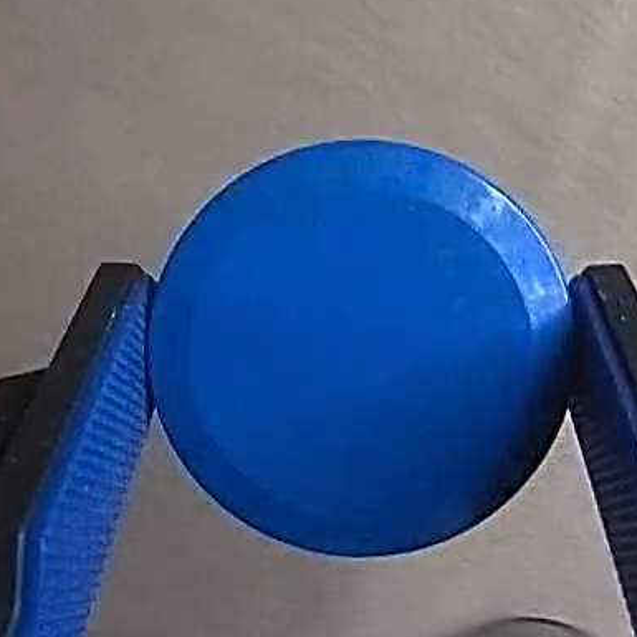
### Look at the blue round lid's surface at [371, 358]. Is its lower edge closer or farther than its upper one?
farther

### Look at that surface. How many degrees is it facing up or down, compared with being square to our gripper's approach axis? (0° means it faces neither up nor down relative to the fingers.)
up by 24°

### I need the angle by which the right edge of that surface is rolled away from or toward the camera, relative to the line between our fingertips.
toward the camera by 2°

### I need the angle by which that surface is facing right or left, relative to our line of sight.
left by 1°

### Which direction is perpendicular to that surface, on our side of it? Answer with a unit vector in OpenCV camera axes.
x=-0.07, y=0.13, z=-0.99

